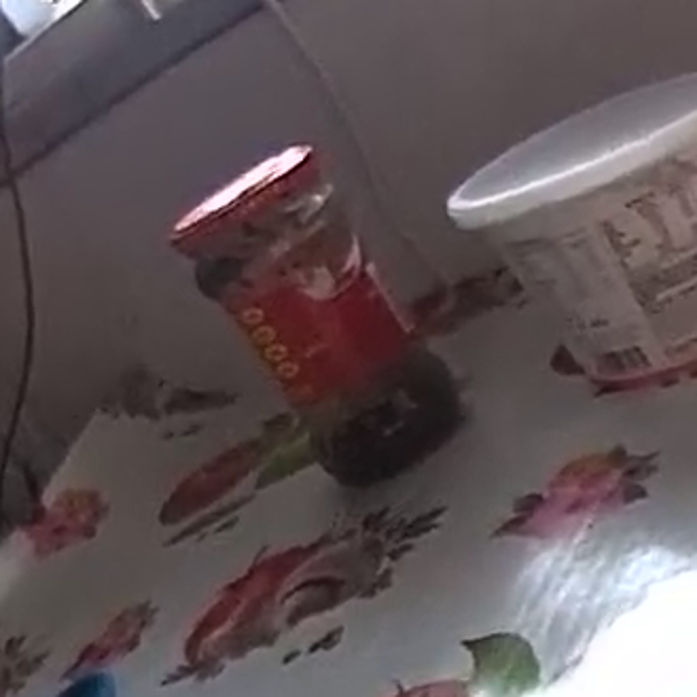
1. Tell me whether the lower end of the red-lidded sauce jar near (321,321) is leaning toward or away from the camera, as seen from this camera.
away
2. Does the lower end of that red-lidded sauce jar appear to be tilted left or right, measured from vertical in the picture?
right
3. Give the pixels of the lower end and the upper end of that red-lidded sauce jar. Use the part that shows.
(412,463) and (230,181)
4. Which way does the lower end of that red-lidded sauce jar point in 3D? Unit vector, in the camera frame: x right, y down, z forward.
x=0.53, y=0.81, z=0.24
